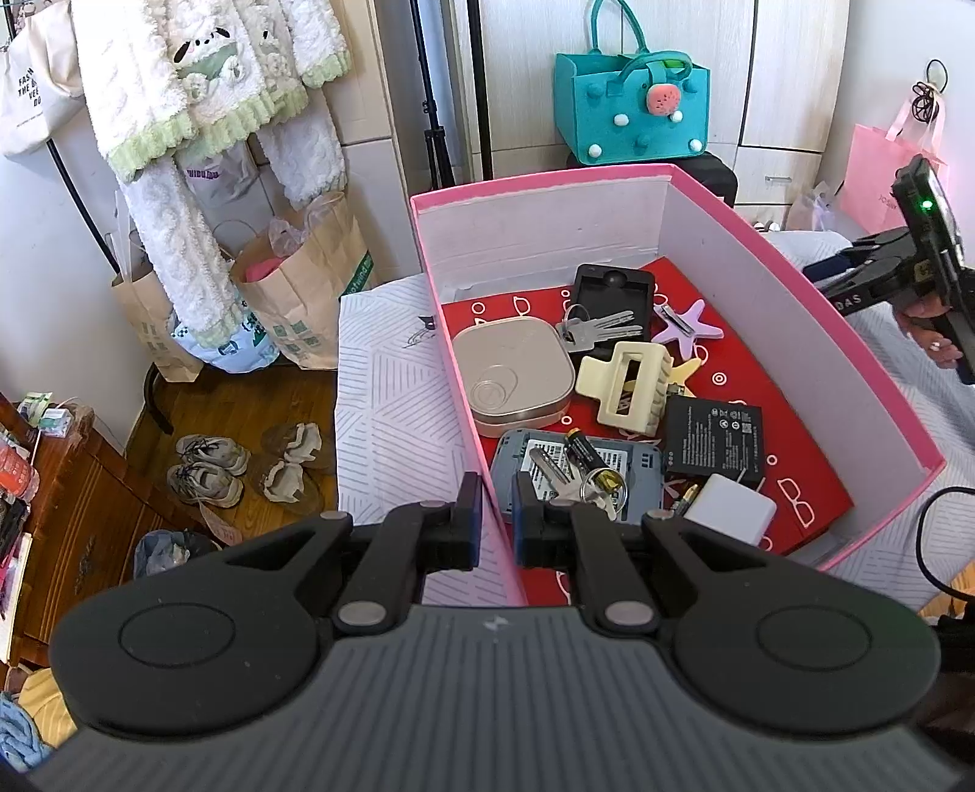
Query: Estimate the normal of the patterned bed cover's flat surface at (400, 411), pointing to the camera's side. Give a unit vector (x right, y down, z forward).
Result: (-0.12, -0.60, -0.79)
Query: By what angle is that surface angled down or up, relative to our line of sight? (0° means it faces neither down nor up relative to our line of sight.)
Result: Up by 36 deg.
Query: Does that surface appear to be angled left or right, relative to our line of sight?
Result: Left.
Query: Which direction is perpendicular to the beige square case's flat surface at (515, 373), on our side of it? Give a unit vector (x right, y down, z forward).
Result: (-0.06, -0.55, -0.83)
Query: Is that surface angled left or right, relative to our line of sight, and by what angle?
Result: Left by 1 deg.
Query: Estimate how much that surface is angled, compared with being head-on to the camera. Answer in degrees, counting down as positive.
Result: -36
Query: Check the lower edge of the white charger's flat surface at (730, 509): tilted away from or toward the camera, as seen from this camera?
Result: Toward.
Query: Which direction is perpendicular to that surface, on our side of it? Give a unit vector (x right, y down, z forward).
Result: (-0.32, -0.61, -0.72)
